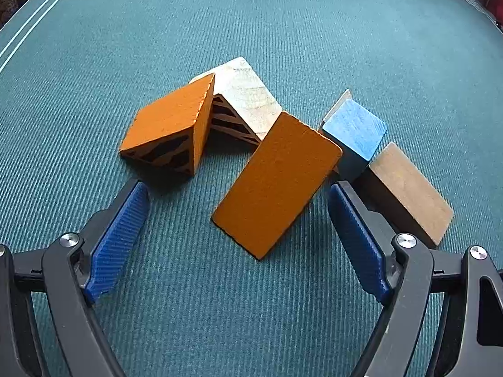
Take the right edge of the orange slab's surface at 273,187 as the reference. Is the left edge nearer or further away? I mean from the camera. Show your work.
Normal (right, down, forward): x=-0.35, y=0.19, z=-0.92
Result: further away
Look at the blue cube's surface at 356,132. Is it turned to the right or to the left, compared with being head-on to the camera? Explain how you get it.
Normal (right, down, forward): x=0.13, y=-0.42, z=-0.90
Result: right
